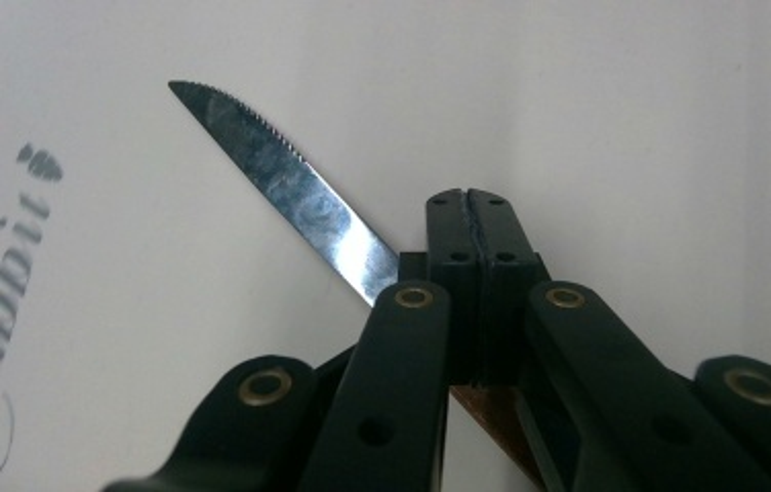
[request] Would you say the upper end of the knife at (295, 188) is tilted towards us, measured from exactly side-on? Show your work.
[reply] Ends: upper (181, 72); lower (390, 285)
Axis, lower to upper (right, down, forward): x=-0.67, y=-0.66, z=0.33
Result: nope
